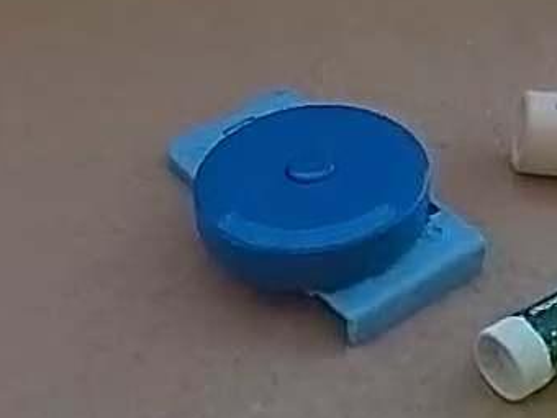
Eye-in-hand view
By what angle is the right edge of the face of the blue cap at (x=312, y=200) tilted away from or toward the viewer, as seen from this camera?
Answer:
6 degrees toward the viewer
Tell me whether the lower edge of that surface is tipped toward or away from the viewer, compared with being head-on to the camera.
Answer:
toward the viewer
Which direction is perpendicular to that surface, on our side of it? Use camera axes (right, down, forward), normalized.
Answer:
[-0.09, -0.74, -0.66]
